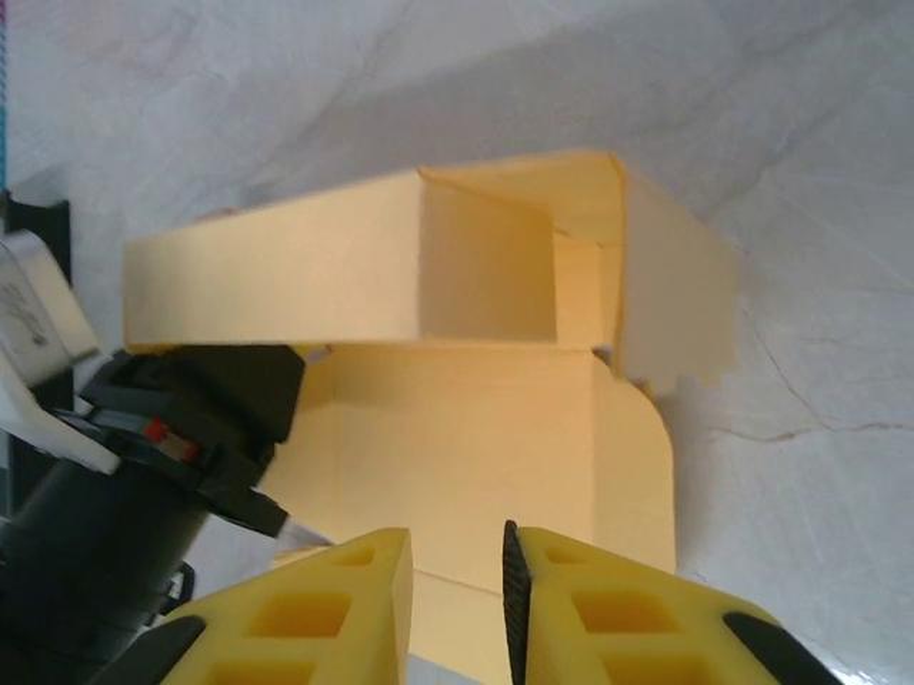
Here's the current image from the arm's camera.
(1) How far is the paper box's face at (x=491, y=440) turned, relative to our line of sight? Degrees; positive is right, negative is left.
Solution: -31
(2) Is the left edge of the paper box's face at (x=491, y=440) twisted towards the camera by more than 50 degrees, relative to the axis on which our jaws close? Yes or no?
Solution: no
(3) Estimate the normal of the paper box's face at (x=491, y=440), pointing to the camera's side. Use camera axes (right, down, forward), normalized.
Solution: x=-0.56, y=0.00, z=-0.83
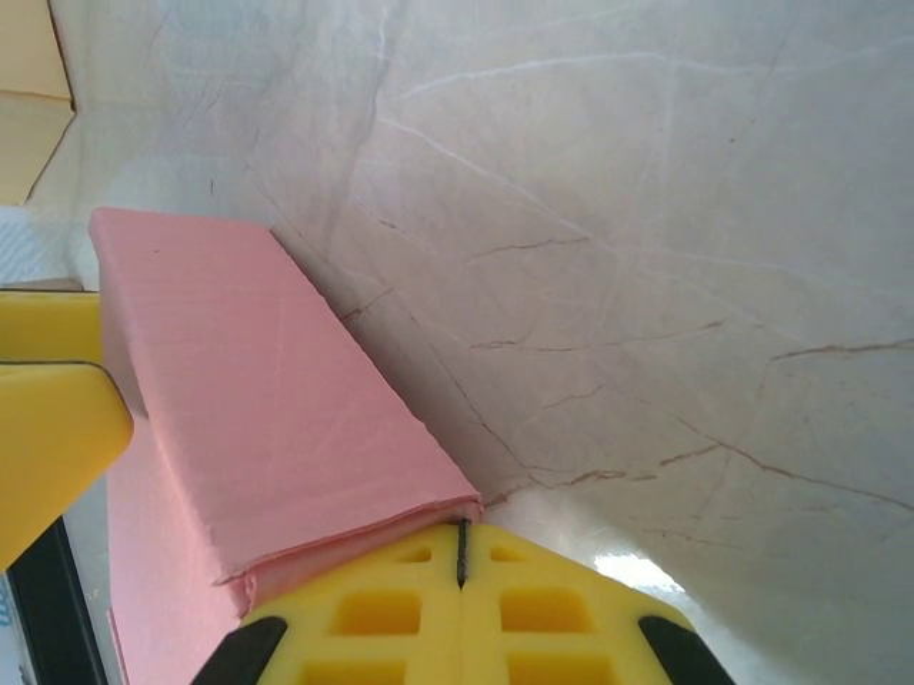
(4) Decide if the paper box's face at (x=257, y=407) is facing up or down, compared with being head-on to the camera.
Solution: up
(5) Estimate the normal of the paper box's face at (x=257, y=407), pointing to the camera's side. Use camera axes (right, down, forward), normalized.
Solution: x=0.27, y=-0.82, z=-0.51
